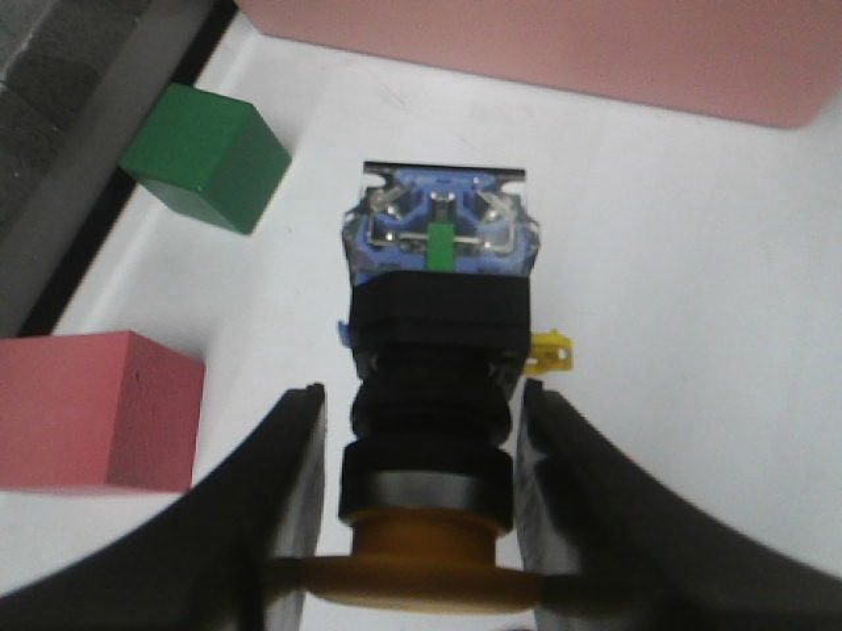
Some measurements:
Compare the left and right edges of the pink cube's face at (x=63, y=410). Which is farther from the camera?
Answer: left
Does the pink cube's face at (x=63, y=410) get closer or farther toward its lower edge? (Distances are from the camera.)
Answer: closer
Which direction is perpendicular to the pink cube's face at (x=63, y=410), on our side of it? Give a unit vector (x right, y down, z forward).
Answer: (-0.19, -0.31, -0.93)
